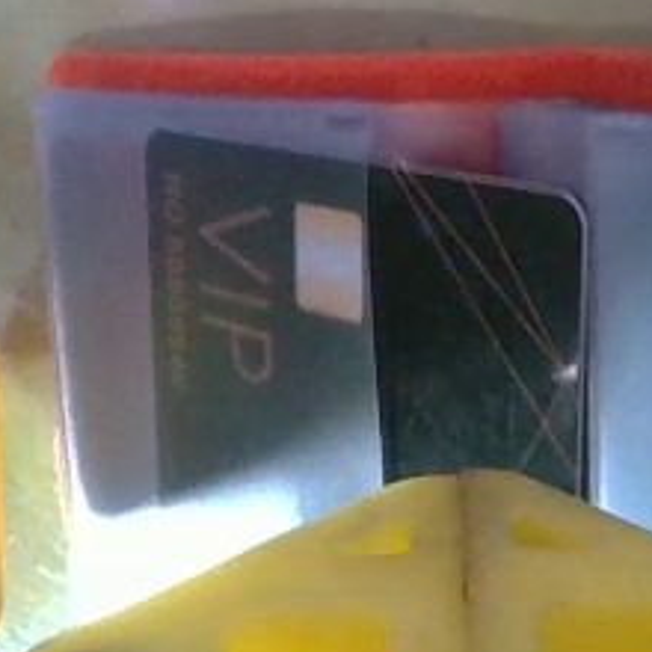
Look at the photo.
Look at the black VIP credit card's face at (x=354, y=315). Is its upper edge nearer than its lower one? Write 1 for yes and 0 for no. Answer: 1
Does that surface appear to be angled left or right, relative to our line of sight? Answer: left
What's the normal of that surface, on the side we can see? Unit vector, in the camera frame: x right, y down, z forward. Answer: [-0.64, 0.28, -0.72]
